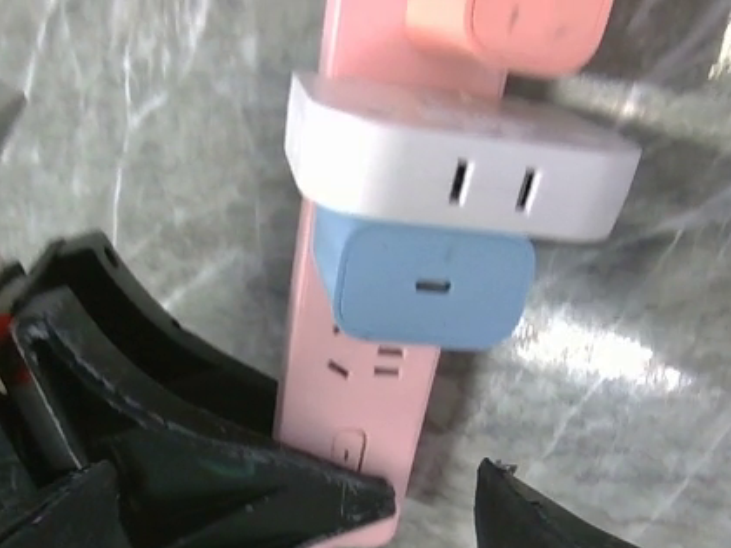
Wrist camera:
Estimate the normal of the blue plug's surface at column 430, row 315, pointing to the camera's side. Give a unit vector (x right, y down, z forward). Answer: x=0.14, y=0.37, z=-0.92
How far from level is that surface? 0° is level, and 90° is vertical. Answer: 45°
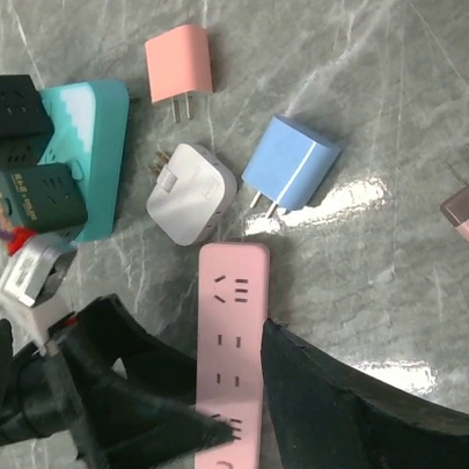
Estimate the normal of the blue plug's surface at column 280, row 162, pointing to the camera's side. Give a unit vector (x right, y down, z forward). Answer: x=-0.53, y=0.11, z=-0.84
